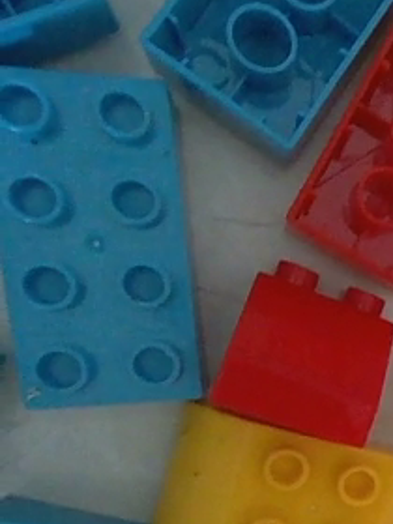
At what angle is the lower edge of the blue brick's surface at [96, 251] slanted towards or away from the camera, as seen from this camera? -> 5 degrees towards
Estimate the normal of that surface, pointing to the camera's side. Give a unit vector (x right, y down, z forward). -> (-0.03, -0.08, -1.00)
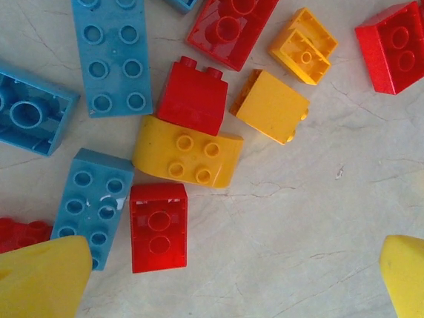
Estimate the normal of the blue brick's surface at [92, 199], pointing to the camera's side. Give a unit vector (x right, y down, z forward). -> (0.23, 0.29, -0.93)
